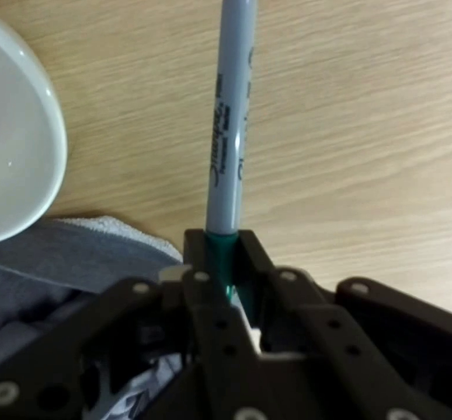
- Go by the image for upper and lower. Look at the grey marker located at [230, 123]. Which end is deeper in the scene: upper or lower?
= the lower end
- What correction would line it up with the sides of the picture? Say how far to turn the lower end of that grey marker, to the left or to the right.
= turn it to the right by 5°
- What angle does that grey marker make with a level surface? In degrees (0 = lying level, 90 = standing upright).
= 17°
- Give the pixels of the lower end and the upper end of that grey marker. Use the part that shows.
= [220, 234] and [241, 0]
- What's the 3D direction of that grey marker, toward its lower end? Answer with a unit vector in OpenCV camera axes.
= [-0.08, 0.94, 0.34]
